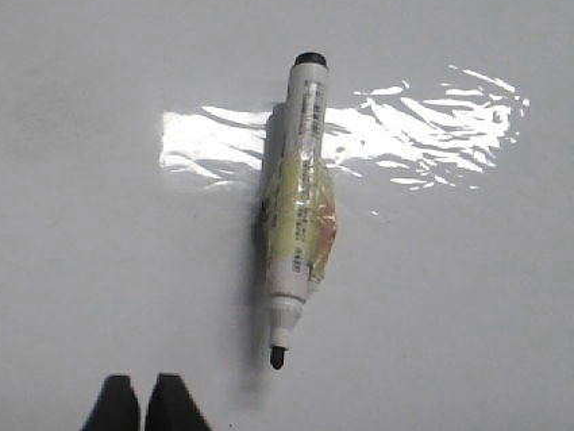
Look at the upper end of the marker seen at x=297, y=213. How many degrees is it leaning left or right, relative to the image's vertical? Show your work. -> Ends: upper x=314, y=53; lower x=282, y=369
Result: right by 6°
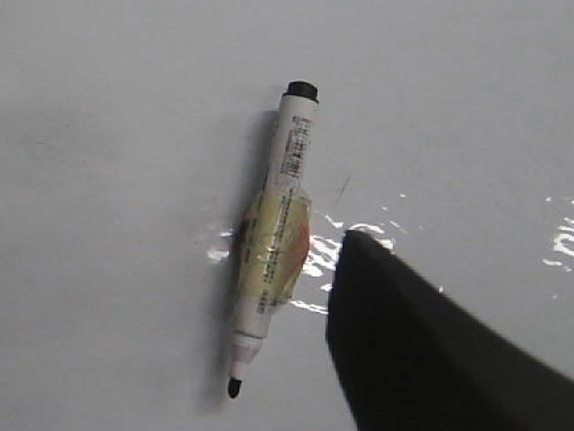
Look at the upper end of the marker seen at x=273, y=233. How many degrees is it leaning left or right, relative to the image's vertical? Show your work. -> Ends: upper x=307, y=82; lower x=237, y=399
Result: right by 12°
